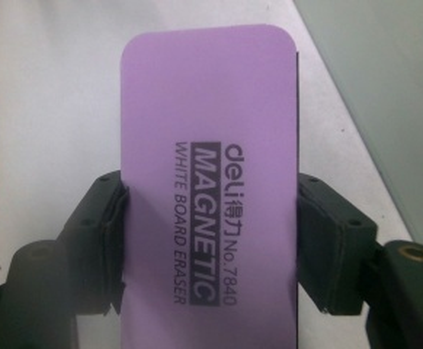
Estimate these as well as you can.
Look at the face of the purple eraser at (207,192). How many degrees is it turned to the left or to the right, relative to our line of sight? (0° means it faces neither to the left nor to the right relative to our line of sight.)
4 deg left
